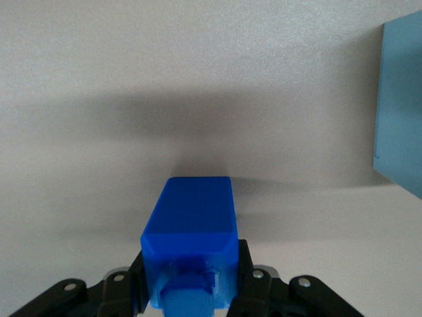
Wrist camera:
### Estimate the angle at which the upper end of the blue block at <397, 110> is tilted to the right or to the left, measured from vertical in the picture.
To the right by 2 deg

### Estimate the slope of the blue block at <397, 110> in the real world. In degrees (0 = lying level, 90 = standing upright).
7 deg

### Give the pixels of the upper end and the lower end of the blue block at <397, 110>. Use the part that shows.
<402, 16> and <394, 195>

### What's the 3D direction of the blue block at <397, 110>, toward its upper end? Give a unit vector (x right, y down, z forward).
x=-0.10, y=-0.98, z=-0.18

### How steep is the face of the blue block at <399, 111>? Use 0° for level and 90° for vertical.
89 deg

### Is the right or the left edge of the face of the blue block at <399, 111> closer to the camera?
The right edge

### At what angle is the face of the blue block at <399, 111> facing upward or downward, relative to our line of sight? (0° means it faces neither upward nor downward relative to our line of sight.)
Downward by 4 deg

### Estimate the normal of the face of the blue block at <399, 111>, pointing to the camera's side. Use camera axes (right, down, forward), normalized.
x=-0.99, y=0.08, z=0.10

